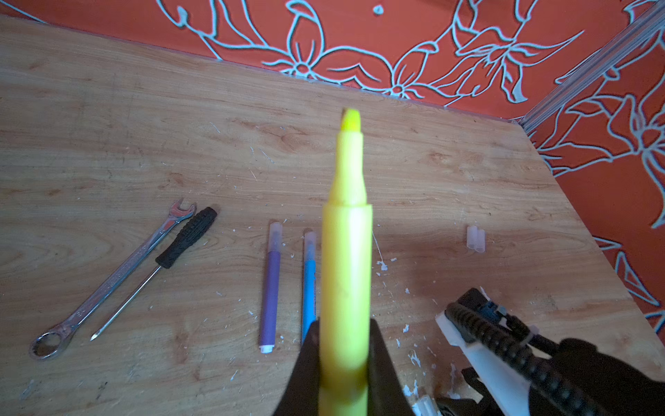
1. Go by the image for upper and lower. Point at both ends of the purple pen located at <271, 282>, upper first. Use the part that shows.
<275, 221> and <266, 353>
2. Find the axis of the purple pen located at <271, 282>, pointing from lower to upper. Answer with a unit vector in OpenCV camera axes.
(-0.06, -0.87, 0.49)
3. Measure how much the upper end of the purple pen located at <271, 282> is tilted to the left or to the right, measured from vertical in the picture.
4° right
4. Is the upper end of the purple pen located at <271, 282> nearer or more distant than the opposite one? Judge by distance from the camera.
more distant
